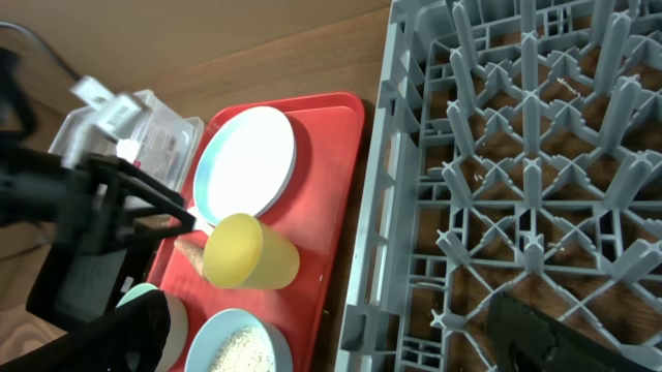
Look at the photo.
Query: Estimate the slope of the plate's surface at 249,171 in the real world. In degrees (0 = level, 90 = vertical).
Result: 2°
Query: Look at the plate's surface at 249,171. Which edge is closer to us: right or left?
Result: The right edge
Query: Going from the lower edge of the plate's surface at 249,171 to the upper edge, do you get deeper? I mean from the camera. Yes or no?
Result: Yes
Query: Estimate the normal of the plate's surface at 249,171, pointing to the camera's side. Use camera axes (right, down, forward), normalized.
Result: [-0.47, -0.35, -0.81]
